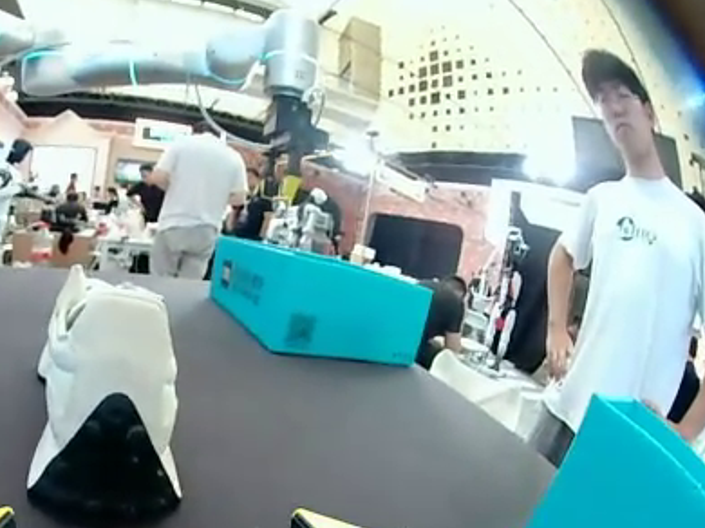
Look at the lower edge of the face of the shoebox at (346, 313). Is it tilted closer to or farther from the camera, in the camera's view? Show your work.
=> Normal (right, down, forward): (0.58, 0.15, -0.80)
Result: farther from the camera
